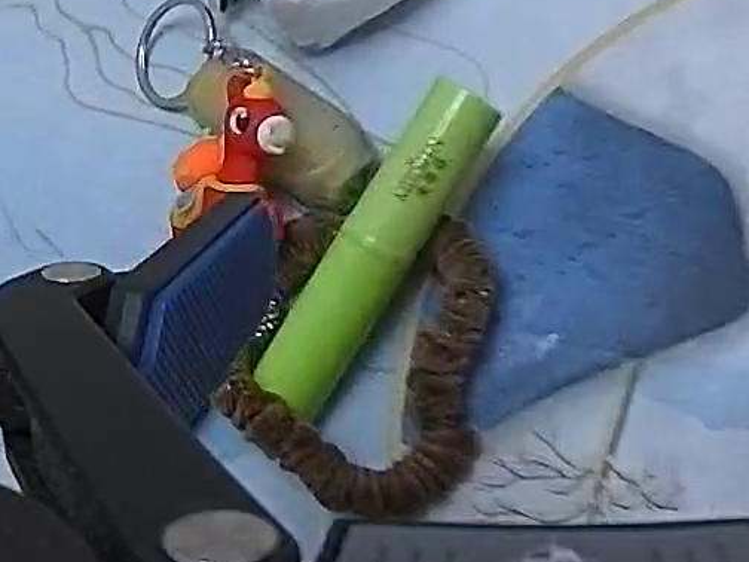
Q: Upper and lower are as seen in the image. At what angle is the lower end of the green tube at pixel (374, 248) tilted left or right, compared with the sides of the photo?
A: left by 30 degrees
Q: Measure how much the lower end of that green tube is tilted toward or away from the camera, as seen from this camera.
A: away from the camera by 4 degrees
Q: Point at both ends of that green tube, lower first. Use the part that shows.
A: (283, 405) and (467, 90)
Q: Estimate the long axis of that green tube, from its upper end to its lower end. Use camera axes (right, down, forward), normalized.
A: x=-0.50, y=0.86, z=0.10
